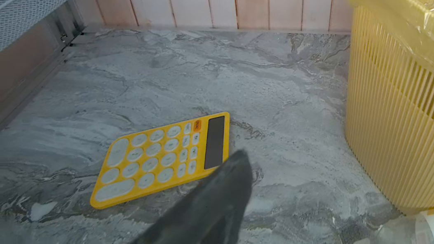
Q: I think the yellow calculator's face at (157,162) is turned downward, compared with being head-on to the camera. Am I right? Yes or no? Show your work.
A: Normal (right, down, forward): (-0.23, -0.58, -0.78)
Result: no
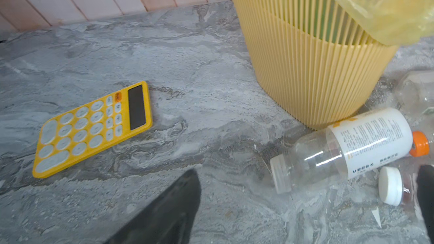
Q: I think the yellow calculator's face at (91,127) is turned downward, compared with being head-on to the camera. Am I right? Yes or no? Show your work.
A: Normal (right, down, forward): (-0.31, -0.42, -0.85)
Result: no
